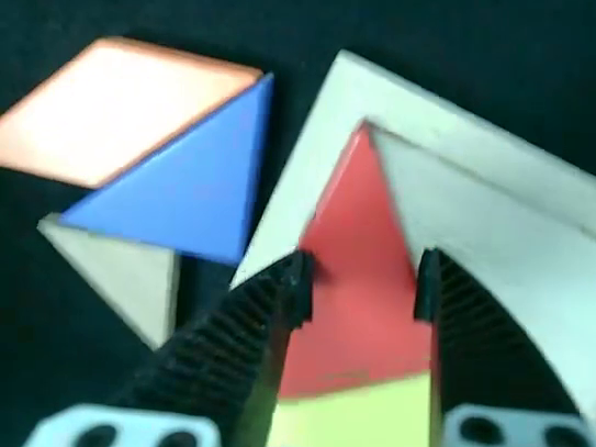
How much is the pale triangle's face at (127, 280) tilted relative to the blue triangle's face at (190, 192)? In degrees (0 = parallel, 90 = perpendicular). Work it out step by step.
Normal (right, down, forward): (-0.15, 0.44, -0.89)
Other normal: (-0.13, 0.47, -0.87)
Result: 2°.
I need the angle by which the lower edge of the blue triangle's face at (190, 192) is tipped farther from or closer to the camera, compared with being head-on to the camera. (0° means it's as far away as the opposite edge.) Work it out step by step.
Normal (right, down, forward): (-0.13, 0.47, -0.87)
Result: Farther from the camera by 26°.
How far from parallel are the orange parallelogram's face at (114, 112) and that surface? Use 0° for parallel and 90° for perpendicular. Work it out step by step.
Normal (right, down, forward): (-0.13, 0.48, -0.87)
Other normal: (-0.13, 0.47, -0.87)
Result: 1°.
